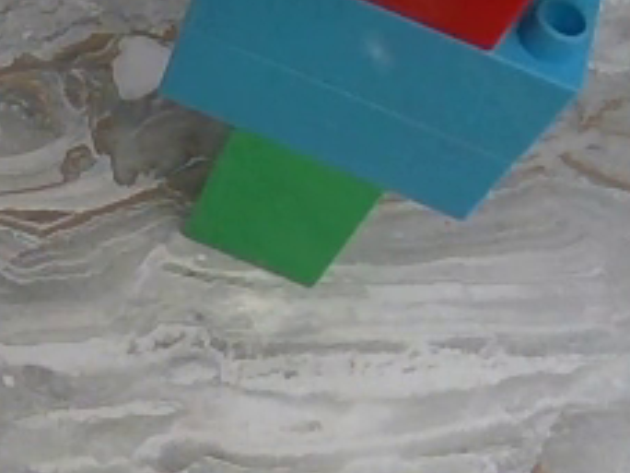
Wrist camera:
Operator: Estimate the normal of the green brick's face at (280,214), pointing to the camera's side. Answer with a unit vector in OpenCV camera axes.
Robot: [-0.23, 0.74, -0.63]
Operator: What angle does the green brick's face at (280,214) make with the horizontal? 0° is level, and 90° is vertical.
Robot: 89°.
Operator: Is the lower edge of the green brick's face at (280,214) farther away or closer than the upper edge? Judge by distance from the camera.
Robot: Farther away.
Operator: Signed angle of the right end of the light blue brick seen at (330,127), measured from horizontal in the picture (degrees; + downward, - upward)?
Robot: 23
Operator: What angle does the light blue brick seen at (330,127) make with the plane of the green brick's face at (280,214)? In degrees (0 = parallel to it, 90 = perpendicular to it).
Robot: 2°.
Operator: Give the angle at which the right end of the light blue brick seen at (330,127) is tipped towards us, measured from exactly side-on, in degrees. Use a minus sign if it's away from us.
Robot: -3
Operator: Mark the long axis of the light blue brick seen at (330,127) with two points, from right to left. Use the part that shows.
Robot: (492,195) and (172,60)
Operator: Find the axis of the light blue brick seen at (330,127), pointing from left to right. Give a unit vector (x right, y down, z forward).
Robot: [0.91, 0.41, 0.08]
